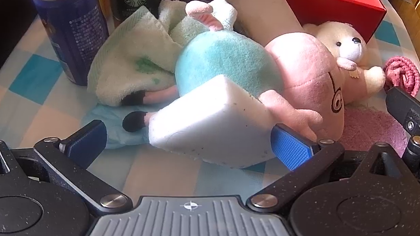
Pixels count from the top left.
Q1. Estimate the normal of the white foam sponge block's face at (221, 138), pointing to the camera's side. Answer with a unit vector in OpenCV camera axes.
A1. (0.10, 0.77, -0.63)

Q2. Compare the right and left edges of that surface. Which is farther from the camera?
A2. the right edge

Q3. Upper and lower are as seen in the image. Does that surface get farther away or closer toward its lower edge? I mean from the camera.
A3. farther away

